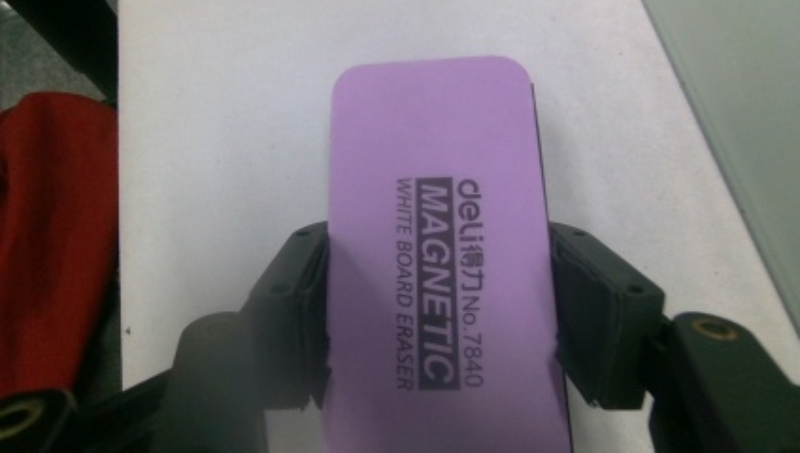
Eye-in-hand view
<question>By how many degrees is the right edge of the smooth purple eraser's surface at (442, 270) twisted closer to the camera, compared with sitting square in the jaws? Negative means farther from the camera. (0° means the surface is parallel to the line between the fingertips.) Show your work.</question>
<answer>Normal (right, down, forward): x=-0.09, y=-0.21, z=-0.97
Line between the fingertips: x=1.00, y=0.01, z=0.01
Result: 6</answer>
